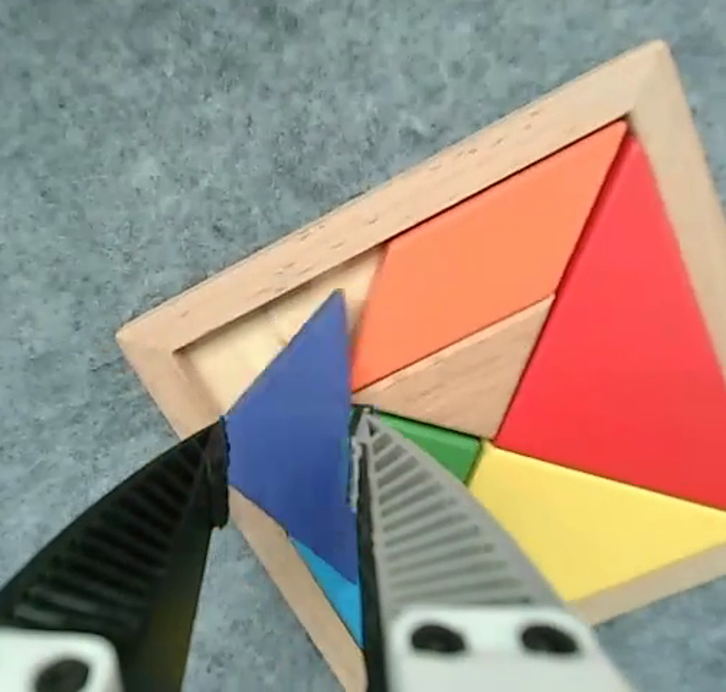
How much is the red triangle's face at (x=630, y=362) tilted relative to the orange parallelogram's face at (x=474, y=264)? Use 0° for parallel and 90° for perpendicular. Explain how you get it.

Normal (right, down, forward): (0.11, 0.32, -0.94)
Other normal: (0.08, 0.31, -0.95)
Result: 2 deg.

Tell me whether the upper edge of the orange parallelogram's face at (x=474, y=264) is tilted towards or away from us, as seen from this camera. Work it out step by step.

Normal (right, down, forward): (0.08, 0.31, -0.95)
Result: Towards us.

